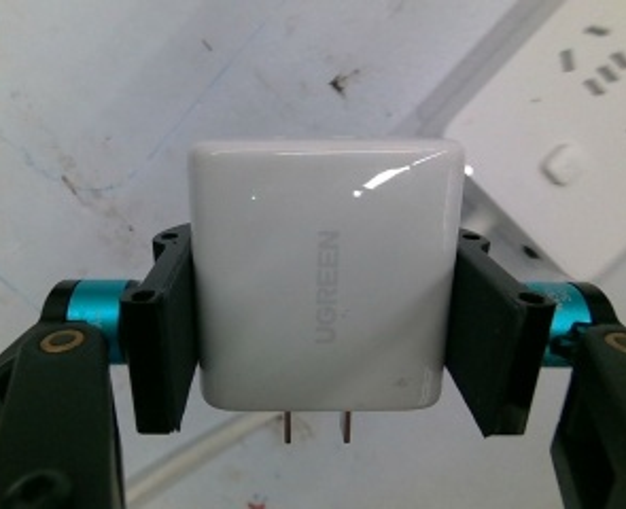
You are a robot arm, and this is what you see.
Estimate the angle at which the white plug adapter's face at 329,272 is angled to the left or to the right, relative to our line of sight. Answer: 7° right
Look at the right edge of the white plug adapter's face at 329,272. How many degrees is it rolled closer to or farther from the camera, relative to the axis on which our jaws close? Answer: 0°
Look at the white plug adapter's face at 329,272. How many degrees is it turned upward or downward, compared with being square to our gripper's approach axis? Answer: 1° up
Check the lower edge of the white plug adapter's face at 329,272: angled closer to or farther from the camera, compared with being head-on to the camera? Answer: farther
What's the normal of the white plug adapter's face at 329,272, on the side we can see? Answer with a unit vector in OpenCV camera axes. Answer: [0.09, 0.28, -0.96]
